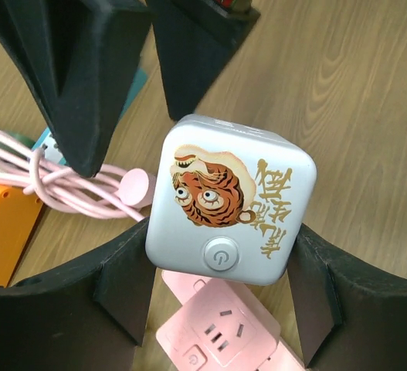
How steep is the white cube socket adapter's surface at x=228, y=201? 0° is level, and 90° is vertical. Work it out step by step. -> Normal (right, down, forward): (-0.02, 0.28, -0.96)
Up: (-0.26, -0.28, -0.92)
Result: 35 deg
